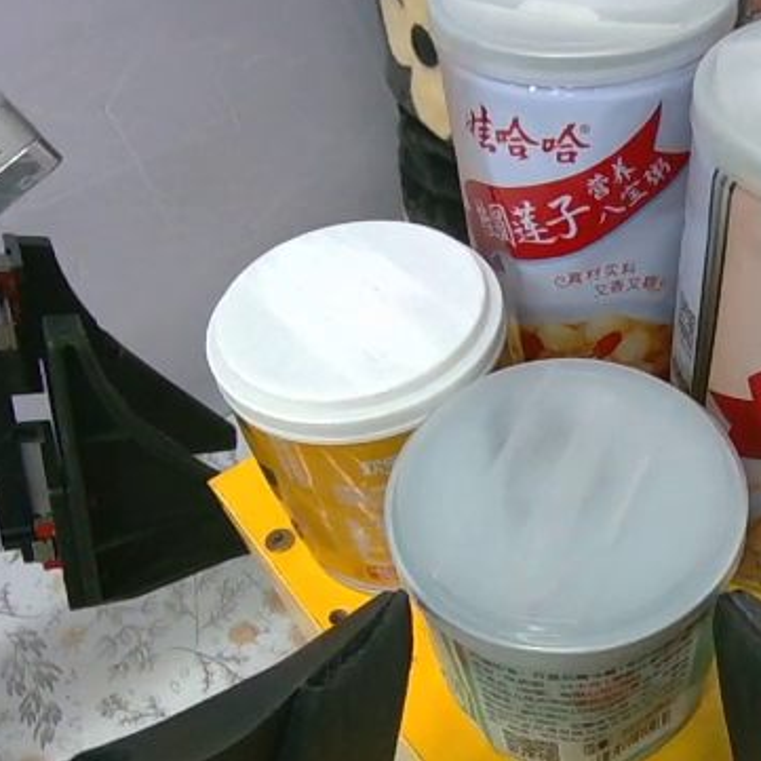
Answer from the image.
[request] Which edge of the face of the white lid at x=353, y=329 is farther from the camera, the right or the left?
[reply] the left edge
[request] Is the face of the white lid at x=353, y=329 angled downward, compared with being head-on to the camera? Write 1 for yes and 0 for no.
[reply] 0
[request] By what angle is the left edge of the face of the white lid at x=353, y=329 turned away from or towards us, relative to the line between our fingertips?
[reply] 2 degrees away from us
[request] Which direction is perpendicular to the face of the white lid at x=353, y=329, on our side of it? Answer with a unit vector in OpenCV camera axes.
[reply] x=-0.22, y=-0.67, z=-0.71
